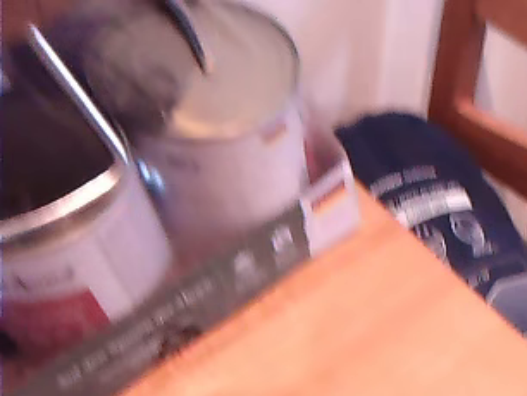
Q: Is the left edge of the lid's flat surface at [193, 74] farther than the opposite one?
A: yes
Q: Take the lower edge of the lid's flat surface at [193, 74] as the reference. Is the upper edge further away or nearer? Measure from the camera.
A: further away
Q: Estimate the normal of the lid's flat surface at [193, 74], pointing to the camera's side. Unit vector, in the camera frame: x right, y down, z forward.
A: [-0.10, -0.64, -0.76]
